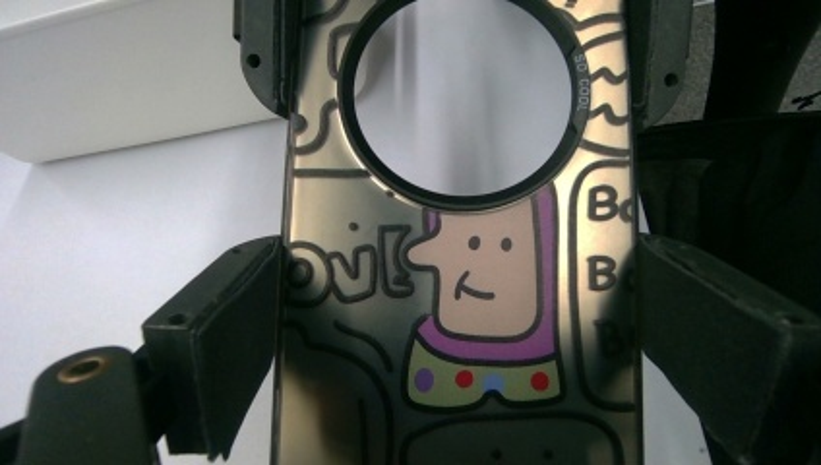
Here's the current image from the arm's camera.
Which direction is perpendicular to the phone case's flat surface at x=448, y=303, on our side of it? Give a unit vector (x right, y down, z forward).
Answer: x=-0.03, y=-0.08, z=-1.00
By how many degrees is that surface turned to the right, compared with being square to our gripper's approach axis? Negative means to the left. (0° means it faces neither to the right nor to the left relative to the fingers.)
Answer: -2
